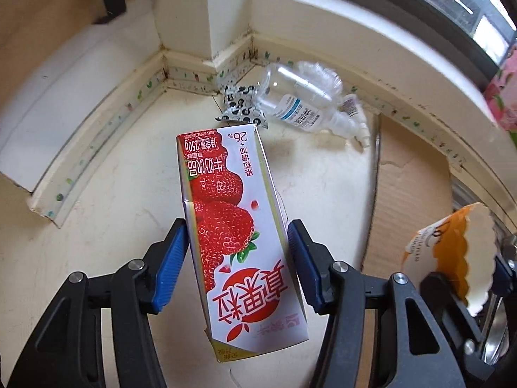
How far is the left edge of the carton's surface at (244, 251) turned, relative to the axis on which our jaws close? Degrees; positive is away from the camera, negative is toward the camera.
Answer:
-2
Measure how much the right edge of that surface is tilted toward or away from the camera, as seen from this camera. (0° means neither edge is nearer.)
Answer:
away by 5 degrees
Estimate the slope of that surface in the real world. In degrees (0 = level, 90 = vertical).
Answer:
2 degrees
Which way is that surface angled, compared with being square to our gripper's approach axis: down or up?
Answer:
up
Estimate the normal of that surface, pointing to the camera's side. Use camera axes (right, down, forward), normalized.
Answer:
(0.14, -0.35, -0.93)
